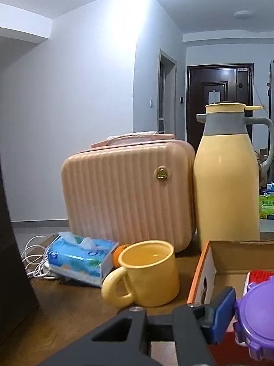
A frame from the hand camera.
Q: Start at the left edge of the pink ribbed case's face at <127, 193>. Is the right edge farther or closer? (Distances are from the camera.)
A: closer
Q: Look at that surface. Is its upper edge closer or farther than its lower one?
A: closer
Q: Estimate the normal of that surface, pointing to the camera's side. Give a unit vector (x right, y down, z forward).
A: x=-0.35, y=0.21, z=-0.91
